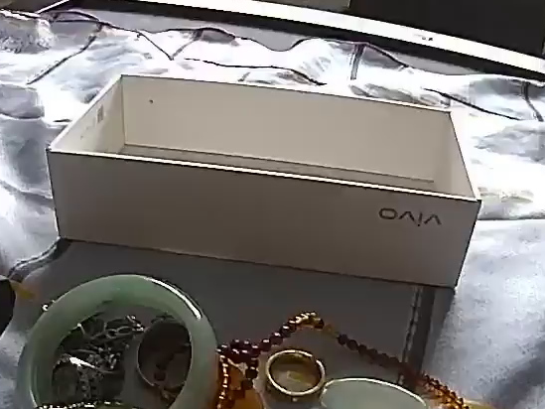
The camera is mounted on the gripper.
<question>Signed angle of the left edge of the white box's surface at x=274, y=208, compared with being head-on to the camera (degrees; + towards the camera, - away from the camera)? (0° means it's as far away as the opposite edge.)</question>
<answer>-8</answer>
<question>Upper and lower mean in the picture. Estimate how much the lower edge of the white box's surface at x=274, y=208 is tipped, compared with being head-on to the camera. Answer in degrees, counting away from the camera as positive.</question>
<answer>32</answer>
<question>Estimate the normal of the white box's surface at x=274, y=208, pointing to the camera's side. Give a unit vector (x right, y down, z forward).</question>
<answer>x=-0.12, y=0.52, z=-0.85</answer>
